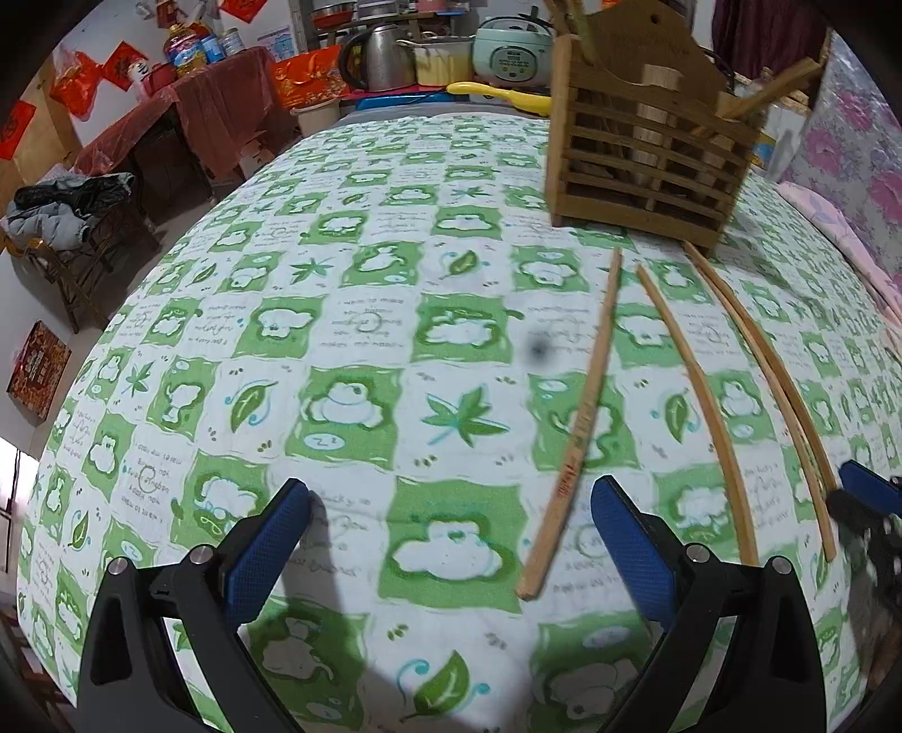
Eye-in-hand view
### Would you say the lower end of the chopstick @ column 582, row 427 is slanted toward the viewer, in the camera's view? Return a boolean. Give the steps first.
Ends: lower column 522, row 599; upper column 617, row 247
Axis, upper to lower (right, down, forward): x=-0.42, y=0.72, z=-0.55
Result: true

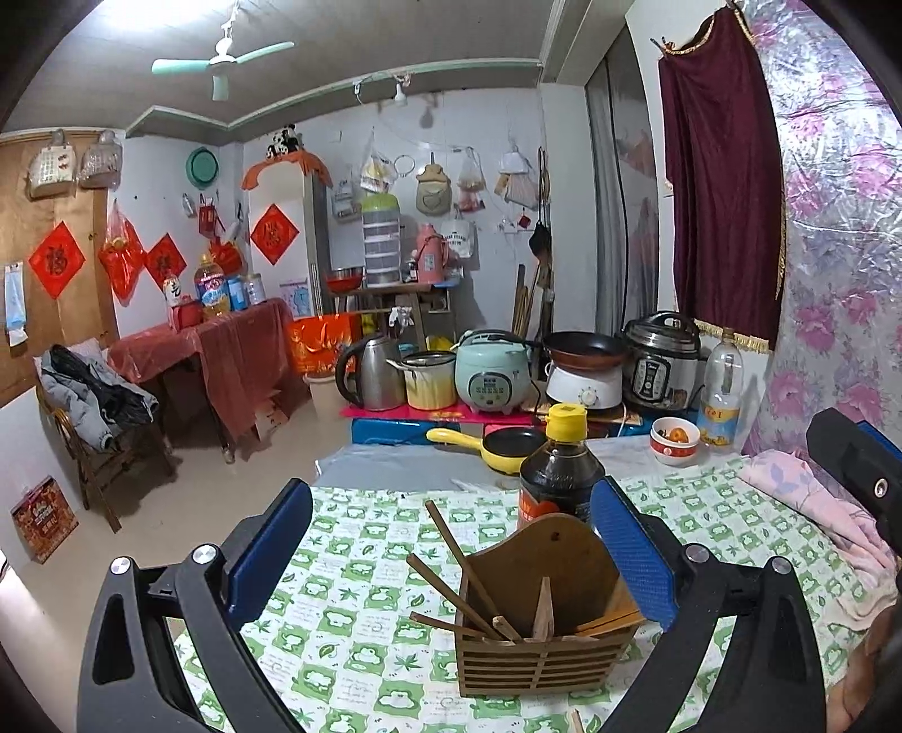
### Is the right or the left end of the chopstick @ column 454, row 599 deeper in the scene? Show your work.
Ends: left column 408, row 555; right column 501, row 639
Axis, right to left (right, down, forward): x=-0.49, y=-0.83, z=-0.26
Result: right

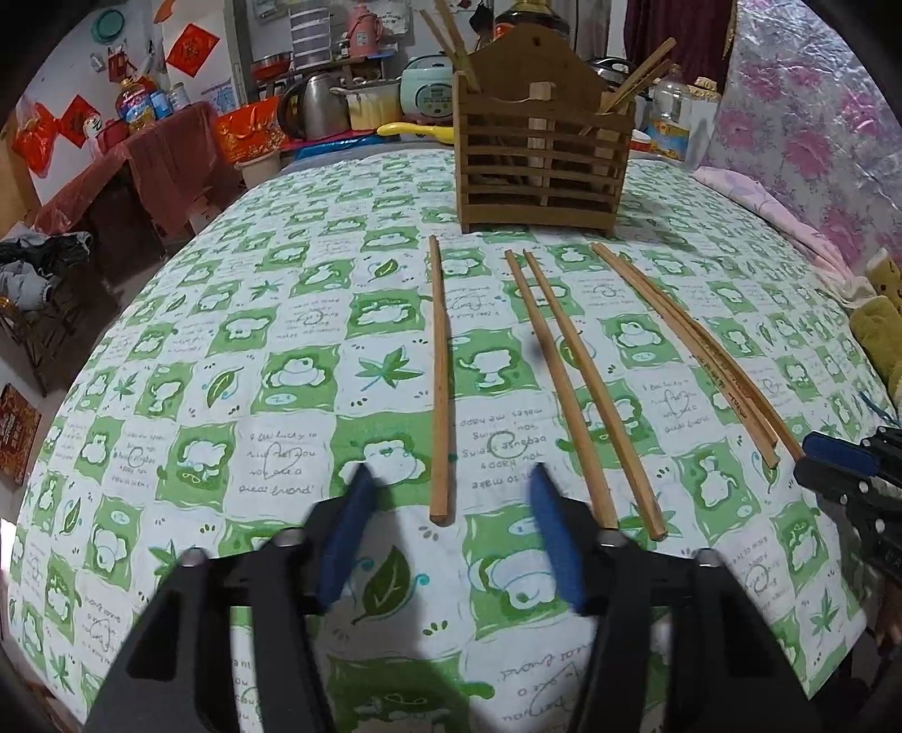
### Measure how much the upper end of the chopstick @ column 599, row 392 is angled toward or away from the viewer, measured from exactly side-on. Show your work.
Ends: upper column 523, row 251; lower column 658, row 540
Axis, lower to upper (right, down, forward): x=-0.11, y=-0.71, z=0.70
Result: 41° away

